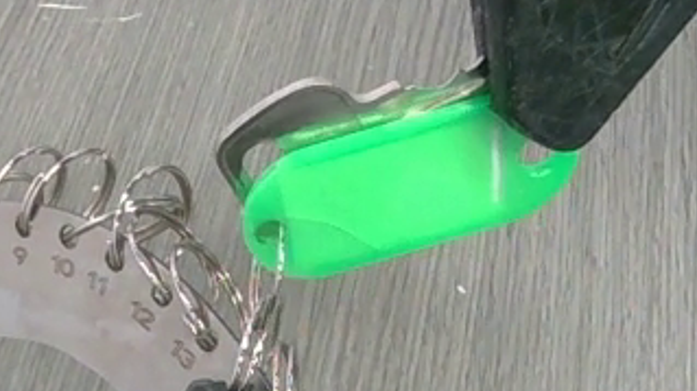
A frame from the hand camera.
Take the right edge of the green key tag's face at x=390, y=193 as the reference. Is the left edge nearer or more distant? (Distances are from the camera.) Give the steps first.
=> Normal (right, down, forward): (0.25, 0.44, -0.86)
Result: nearer
